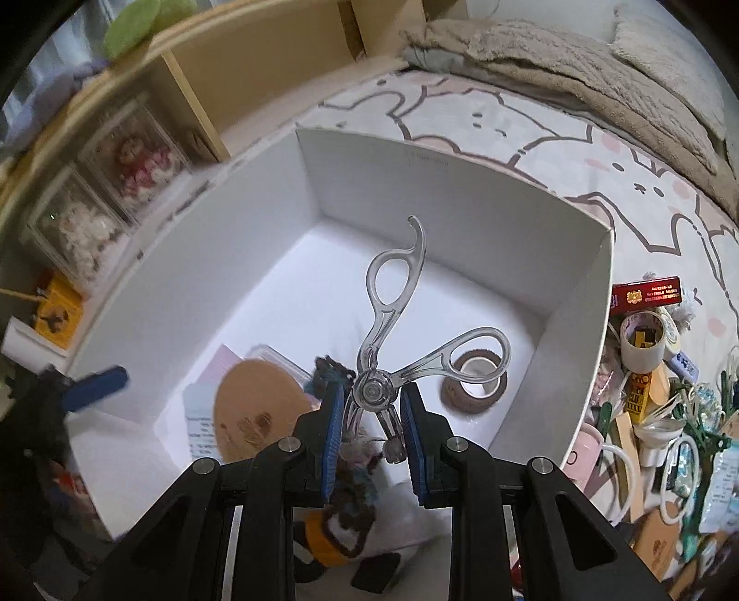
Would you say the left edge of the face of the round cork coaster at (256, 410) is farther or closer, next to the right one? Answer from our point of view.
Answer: farther
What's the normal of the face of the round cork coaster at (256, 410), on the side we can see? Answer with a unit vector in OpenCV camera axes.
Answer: (-0.35, -0.30, -0.89)
